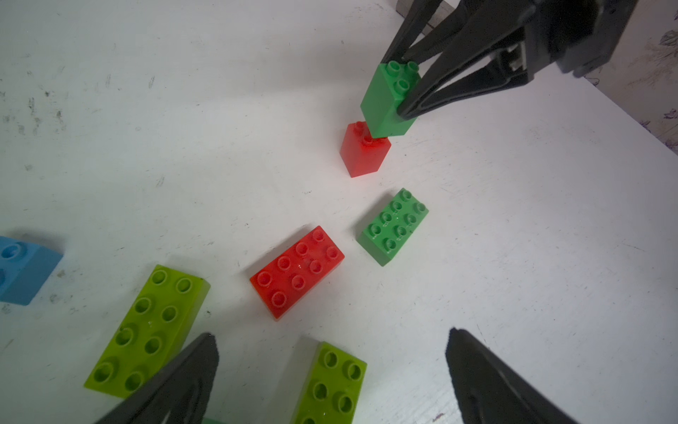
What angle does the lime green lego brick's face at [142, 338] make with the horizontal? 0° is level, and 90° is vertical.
4 degrees.
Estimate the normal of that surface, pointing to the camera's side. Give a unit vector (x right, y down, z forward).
x=0.18, y=-0.51, z=-0.84
